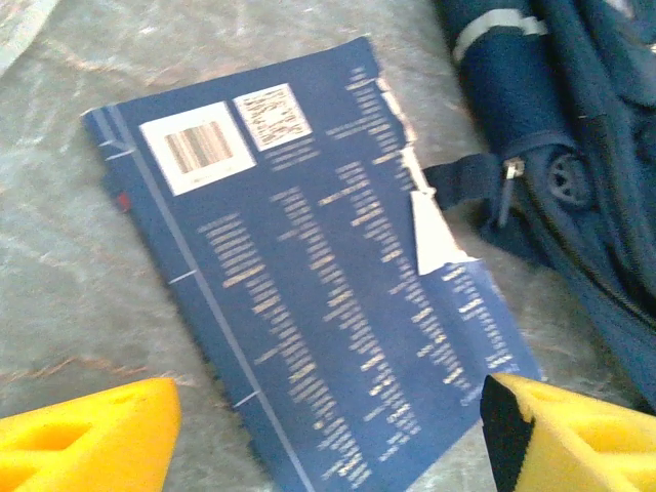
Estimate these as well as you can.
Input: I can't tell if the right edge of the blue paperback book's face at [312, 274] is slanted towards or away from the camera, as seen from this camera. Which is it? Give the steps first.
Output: Normal (right, down, forward): x=0.40, y=-0.19, z=-0.90
Result: away from the camera
